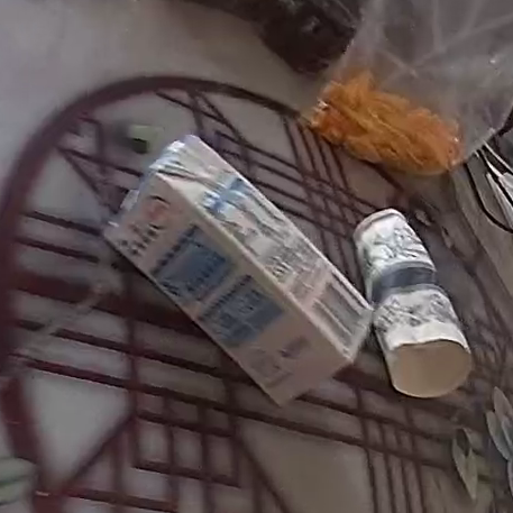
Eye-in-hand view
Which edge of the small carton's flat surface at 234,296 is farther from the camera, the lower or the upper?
The lower edge
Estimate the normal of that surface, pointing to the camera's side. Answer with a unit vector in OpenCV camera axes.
x=-0.39, y=0.50, z=-0.77
